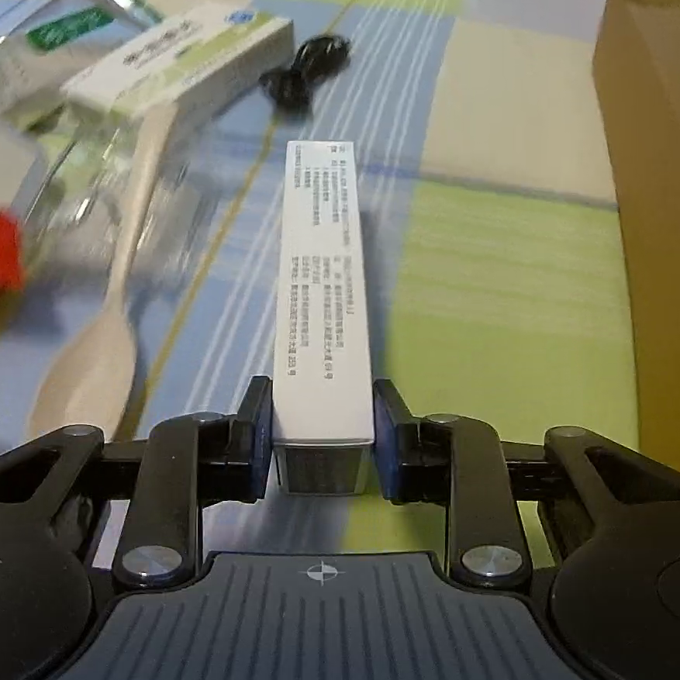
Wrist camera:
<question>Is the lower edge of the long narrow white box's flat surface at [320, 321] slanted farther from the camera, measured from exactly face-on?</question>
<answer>No</answer>
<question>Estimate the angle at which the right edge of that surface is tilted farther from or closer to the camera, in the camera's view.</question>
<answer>2 deg closer to the camera</answer>
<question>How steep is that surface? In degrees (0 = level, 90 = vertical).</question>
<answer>4 deg</answer>
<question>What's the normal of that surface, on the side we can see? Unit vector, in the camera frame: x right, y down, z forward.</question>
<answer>(0.00, -0.60, -0.80)</answer>
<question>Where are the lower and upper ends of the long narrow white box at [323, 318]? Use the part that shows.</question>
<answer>[324, 494] and [322, 141]</answer>
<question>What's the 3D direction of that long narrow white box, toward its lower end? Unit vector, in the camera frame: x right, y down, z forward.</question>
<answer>(0.02, 0.80, -0.59)</answer>
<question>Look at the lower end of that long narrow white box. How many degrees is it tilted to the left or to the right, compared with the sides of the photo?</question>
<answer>0 deg</answer>
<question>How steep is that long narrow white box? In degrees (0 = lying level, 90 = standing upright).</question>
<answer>4 deg</answer>
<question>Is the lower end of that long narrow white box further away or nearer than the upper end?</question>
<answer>Nearer</answer>
